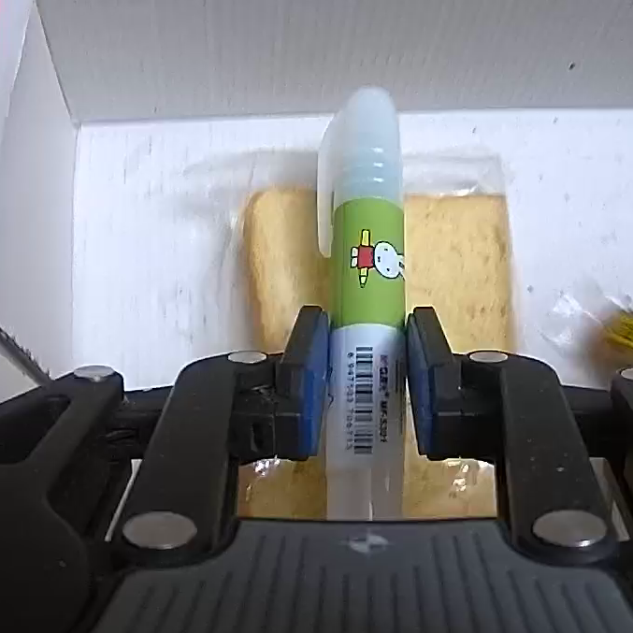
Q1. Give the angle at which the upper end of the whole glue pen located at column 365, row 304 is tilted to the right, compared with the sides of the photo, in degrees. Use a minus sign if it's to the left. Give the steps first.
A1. Ends: upper column 363, row 88; lower column 367, row 519
Result: 0

